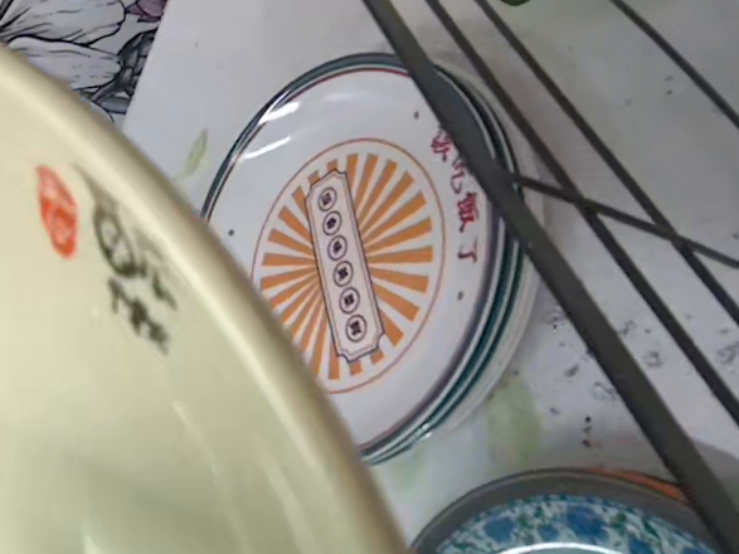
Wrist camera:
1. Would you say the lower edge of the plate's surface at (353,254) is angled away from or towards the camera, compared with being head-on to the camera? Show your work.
Normal (right, down, forward): (-0.61, -0.22, -0.76)
Result: Towards.
